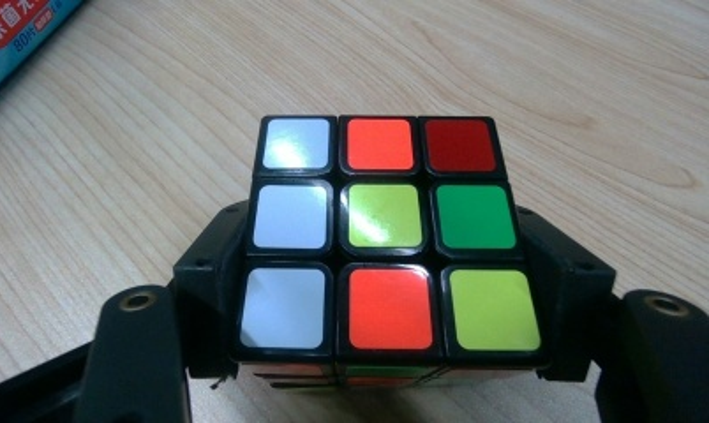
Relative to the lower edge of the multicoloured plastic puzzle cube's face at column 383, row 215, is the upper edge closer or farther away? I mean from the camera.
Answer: farther away
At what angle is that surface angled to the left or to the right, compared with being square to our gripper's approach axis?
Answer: 2° left
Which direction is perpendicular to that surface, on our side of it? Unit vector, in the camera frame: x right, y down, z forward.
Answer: x=0.04, y=-0.43, z=-0.90
